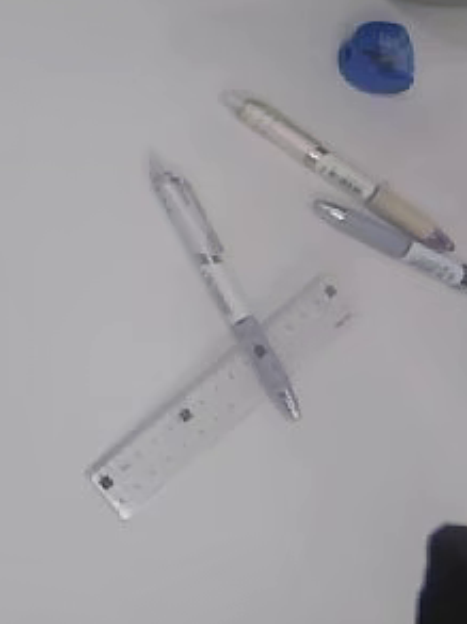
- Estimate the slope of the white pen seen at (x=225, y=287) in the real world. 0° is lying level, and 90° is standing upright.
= 1 degree
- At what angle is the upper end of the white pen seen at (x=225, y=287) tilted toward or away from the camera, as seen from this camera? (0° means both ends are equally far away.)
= 7 degrees away
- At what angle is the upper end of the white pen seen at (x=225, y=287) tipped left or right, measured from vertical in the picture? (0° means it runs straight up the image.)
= 28 degrees left
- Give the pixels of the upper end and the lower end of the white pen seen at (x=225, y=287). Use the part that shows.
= (x=156, y=156) and (x=295, y=419)
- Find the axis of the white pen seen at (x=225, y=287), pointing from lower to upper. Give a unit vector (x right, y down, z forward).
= x=-0.46, y=-0.88, z=0.10
